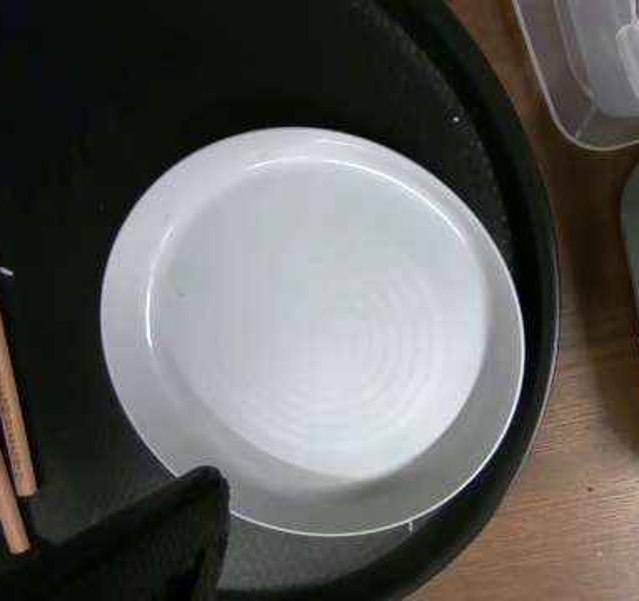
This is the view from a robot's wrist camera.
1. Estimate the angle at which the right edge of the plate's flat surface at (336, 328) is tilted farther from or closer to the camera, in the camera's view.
16 degrees closer to the camera.
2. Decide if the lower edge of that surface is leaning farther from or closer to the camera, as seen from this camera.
Farther from the camera.
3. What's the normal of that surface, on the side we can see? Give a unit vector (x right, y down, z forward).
[-0.28, 0.25, -0.93]
